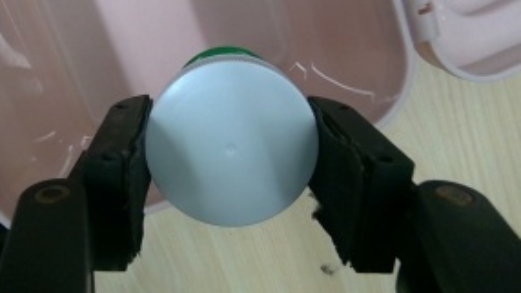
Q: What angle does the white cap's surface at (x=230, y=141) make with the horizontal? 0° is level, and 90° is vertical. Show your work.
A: Normal (right, down, forward): (0.14, 0.29, -0.95)
Up: (0.22, 0.28, -0.93)
Result: 4°.
